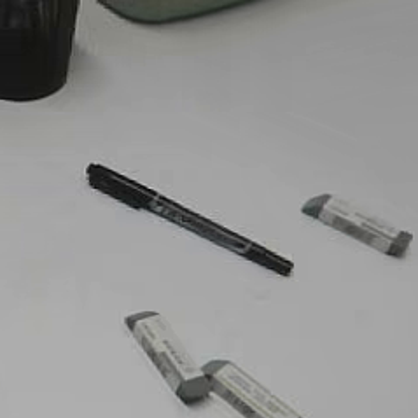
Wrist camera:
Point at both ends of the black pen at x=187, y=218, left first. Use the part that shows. x=86, y=170 and x=292, y=269
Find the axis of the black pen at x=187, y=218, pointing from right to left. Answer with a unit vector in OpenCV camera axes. [-0.88, -0.45, 0.18]
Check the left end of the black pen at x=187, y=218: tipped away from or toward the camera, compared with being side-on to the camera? away
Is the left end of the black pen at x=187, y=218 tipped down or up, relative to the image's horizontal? up
